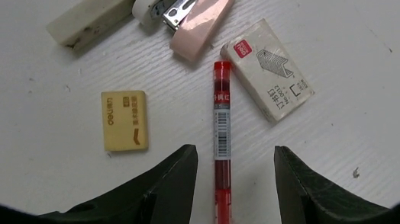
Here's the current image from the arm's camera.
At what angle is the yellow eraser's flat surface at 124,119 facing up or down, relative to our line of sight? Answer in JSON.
{"direction": "up", "degrees": 2}
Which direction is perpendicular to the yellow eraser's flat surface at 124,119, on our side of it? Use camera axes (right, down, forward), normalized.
[0.01, -0.06, -1.00]
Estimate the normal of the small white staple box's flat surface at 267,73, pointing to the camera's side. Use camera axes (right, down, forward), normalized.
[0.00, -0.05, -1.00]
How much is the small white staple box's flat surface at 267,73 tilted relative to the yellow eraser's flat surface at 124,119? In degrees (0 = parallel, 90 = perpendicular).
1 degree
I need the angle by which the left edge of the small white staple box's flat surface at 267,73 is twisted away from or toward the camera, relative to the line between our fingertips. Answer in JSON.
{"direction": "toward", "degrees": 9}
